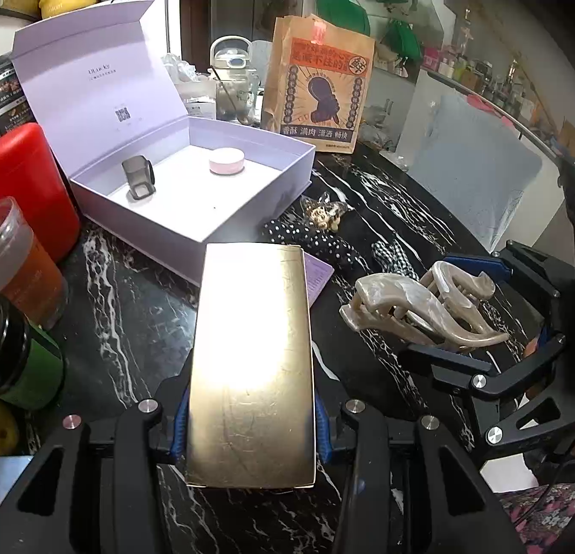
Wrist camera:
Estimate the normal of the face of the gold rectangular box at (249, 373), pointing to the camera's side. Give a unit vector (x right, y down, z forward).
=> (0.14, -0.53, -0.83)
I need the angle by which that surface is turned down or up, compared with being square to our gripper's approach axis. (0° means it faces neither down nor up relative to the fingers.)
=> 45 deg up
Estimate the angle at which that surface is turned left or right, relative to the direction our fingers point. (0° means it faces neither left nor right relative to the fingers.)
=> 0 deg
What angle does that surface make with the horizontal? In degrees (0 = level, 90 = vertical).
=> 5 deg
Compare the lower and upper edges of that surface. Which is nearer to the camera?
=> Lower
